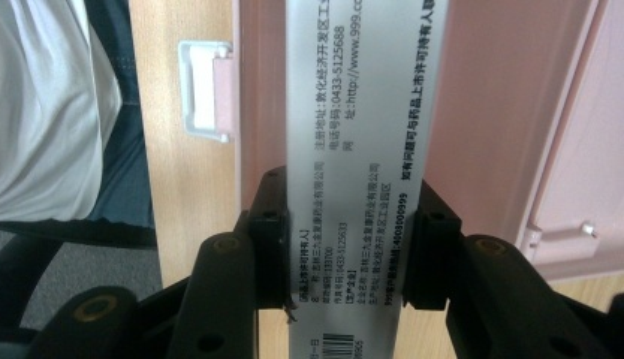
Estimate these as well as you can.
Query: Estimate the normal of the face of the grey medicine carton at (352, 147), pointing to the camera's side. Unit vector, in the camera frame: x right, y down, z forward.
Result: x=0.00, y=0.38, z=-0.93
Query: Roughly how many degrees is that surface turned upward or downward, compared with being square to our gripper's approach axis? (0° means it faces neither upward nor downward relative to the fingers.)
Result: down by 4 degrees
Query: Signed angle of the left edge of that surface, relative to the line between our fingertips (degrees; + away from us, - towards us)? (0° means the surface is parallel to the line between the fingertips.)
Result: 1
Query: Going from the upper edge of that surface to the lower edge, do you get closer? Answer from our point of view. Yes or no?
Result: no
